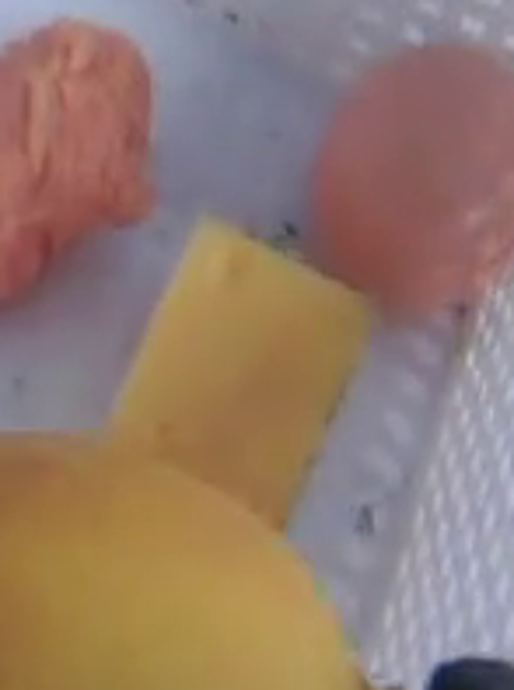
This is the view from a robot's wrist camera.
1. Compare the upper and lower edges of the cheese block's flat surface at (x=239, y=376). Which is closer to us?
Lower
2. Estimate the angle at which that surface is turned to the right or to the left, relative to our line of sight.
Right by 14 deg
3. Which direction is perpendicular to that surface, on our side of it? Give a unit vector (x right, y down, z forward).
x=0.24, y=-0.19, z=-0.95
